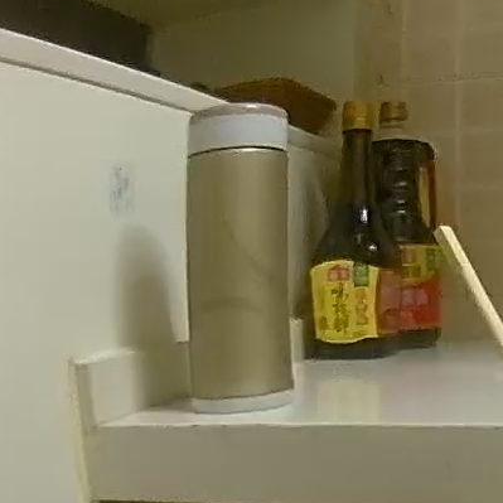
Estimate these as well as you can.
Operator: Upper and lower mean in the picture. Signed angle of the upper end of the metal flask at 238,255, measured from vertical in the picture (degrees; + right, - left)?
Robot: -1
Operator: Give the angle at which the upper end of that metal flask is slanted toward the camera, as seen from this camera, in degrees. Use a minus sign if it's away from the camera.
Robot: -3
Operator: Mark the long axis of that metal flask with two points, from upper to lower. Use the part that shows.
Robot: 240,101 and 246,410
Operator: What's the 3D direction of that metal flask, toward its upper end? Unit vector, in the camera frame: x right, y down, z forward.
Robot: x=-0.05, y=-1.00, z=0.05
